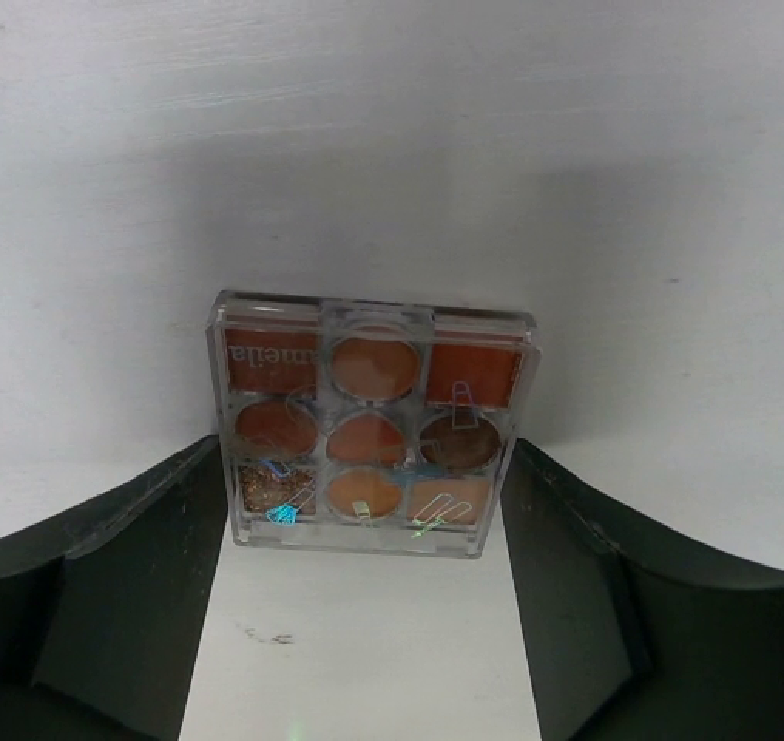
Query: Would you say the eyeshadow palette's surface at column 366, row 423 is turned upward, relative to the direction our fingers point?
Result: yes
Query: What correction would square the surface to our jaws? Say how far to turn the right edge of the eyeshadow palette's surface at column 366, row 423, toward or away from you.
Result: 0 degrees
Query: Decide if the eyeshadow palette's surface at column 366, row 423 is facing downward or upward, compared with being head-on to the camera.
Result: down
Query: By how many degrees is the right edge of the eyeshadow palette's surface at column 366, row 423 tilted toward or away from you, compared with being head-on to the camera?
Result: toward by 3 degrees
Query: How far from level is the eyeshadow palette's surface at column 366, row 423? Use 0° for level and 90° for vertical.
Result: 3 degrees
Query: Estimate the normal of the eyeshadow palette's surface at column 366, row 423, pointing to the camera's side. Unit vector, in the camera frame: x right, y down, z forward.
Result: x=-0.01, y=0.57, z=-0.82
